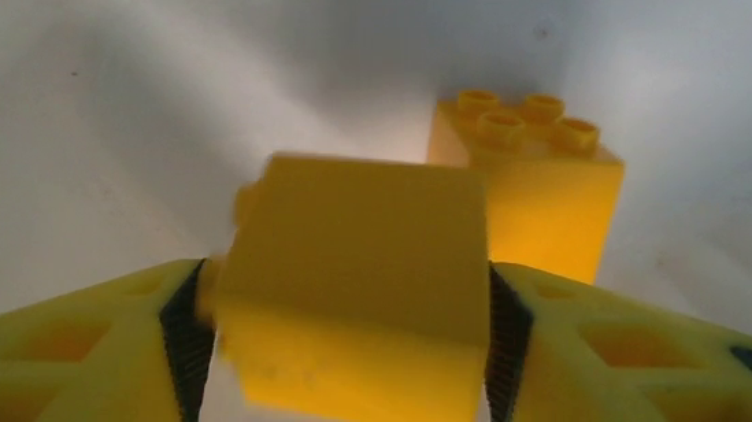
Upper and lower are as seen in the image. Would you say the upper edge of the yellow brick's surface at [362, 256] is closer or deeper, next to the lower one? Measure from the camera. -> Deeper
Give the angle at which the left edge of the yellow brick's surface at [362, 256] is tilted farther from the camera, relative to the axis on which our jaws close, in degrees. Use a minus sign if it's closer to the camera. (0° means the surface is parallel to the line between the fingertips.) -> 0
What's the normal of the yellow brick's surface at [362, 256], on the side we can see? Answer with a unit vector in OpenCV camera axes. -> [0.04, -0.65, -0.76]
